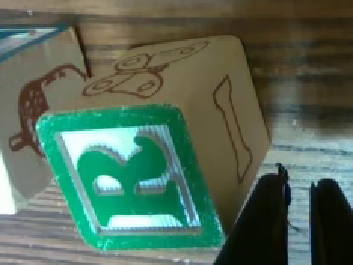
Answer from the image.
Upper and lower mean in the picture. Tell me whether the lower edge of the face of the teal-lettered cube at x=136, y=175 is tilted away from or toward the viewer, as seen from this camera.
away
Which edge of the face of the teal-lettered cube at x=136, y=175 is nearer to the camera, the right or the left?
right
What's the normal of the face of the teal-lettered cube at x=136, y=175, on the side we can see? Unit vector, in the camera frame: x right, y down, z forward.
(-0.34, 0.52, -0.79)
